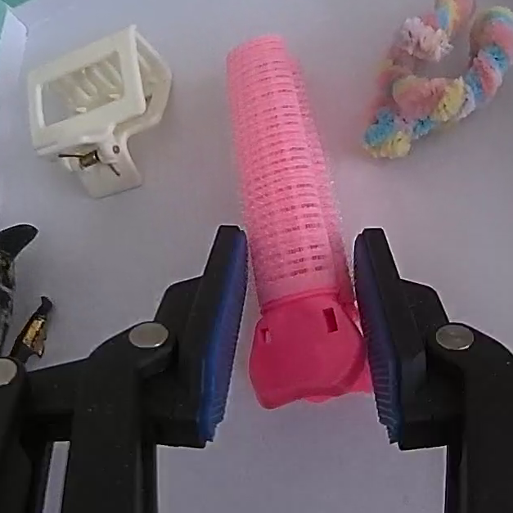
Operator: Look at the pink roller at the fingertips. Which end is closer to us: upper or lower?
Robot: the lower end
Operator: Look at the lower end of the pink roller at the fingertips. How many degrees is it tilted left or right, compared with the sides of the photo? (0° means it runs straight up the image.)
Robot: 10° right
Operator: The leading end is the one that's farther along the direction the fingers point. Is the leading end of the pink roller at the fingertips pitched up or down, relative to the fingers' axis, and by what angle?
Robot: 40° up
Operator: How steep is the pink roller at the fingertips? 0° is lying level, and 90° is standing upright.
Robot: 1°
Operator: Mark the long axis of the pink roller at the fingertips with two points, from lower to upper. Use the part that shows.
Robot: (320, 400) and (258, 37)
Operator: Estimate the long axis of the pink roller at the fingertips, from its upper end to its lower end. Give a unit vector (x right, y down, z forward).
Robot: (0.13, 0.94, -0.32)
